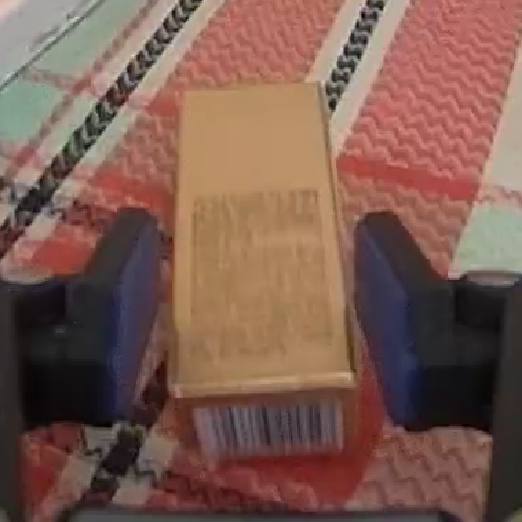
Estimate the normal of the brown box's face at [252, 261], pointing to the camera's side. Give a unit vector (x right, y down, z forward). x=-0.09, y=-0.68, z=-0.73
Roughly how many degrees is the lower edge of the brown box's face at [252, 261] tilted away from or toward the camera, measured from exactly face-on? 43 degrees toward the camera
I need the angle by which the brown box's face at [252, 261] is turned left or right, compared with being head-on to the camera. 7 degrees left
